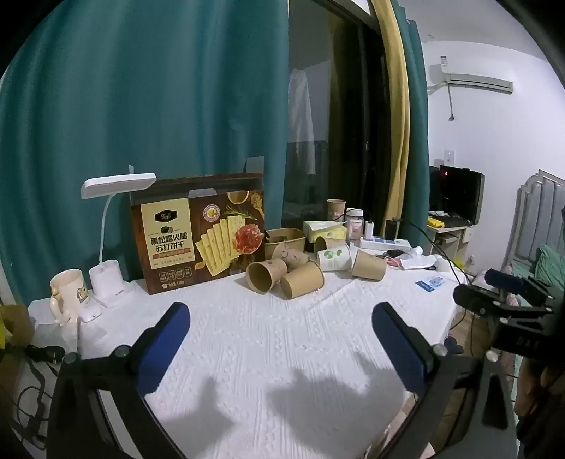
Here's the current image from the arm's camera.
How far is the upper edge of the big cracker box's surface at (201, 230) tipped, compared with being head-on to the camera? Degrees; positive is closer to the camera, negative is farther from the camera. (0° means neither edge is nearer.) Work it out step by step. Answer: Normal (right, down, forward): x=0.57, y=0.23, z=-0.79
Result: 14
